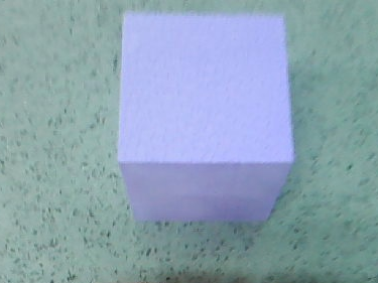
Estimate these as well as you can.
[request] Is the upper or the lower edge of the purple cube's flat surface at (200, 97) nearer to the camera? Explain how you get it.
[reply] Normal (right, down, forward): x=-0.01, y=-0.46, z=-0.89
Result: The lower edge.
